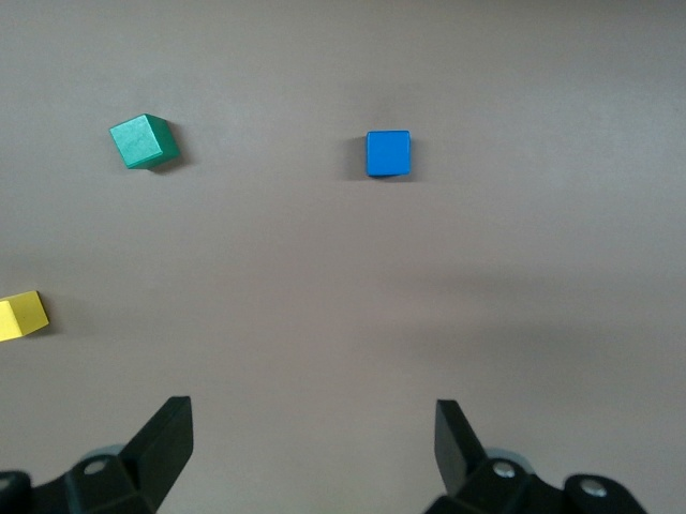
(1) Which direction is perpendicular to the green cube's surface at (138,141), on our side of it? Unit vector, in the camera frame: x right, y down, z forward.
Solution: x=-0.05, y=0.19, z=-0.98
